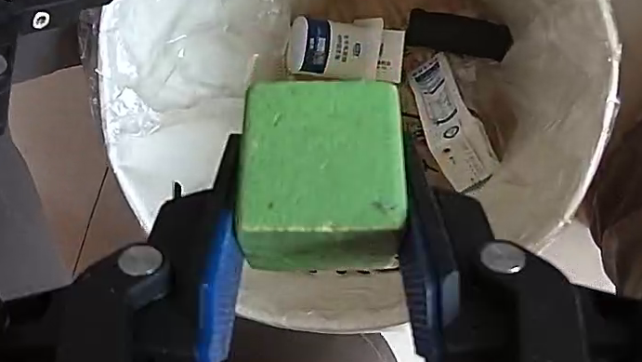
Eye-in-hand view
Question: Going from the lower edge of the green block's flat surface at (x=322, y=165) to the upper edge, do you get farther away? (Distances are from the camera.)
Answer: Yes.

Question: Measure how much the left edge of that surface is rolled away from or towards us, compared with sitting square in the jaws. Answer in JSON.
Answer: {"direction": "away", "degrees": 1}

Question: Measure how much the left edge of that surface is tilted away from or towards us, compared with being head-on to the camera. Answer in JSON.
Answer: {"direction": "none", "degrees": 0}

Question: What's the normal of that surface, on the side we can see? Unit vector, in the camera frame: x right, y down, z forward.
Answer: [-0.01, -0.36, -0.93]

